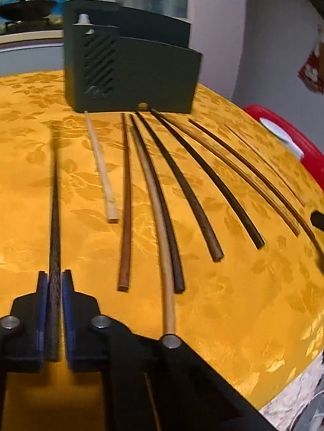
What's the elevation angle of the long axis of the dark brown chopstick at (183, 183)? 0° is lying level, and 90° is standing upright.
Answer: 1 deg
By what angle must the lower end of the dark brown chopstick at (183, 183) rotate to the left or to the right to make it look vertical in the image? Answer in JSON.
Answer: {"turn": "left", "degrees": 29}
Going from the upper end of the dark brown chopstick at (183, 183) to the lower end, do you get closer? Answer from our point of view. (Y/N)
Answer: Y
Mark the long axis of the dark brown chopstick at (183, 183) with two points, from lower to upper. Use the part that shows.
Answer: (219, 260) and (136, 112)
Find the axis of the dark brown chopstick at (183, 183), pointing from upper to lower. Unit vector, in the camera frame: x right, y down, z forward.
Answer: x=0.29, y=0.74, z=-0.61
